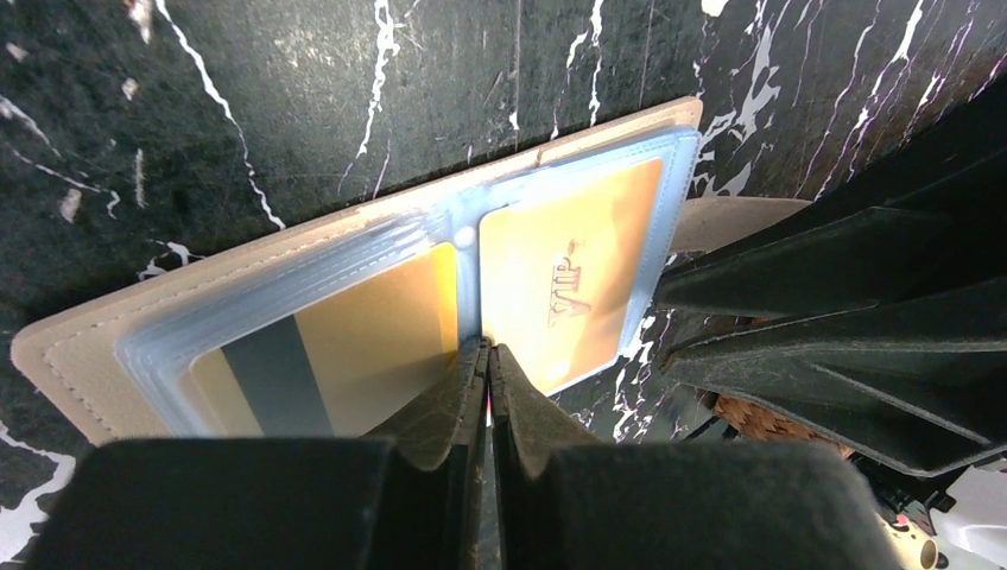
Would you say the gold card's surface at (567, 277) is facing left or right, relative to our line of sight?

Right.

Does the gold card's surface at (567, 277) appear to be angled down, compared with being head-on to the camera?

Yes.

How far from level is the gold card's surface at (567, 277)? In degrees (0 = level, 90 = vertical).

6°.

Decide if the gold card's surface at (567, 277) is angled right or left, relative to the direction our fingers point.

Right.

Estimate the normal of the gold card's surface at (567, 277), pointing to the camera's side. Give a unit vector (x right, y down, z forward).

[0.49, 0.60, -0.63]

